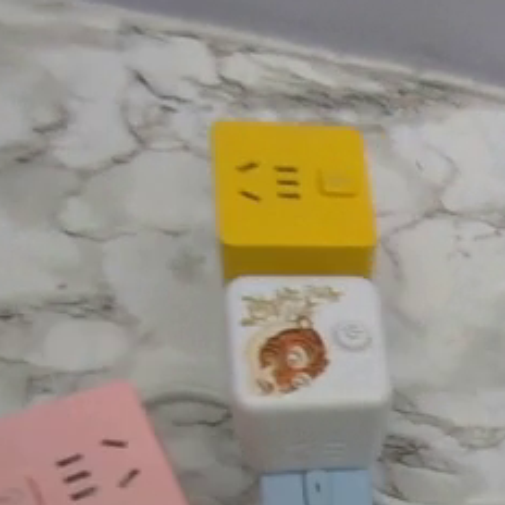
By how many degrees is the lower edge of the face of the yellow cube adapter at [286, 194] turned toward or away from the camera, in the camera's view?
toward by 40°
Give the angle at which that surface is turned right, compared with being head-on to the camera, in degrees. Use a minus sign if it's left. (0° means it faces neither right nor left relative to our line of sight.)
0
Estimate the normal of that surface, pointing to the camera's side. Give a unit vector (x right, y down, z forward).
(-0.04, -0.60, -0.80)
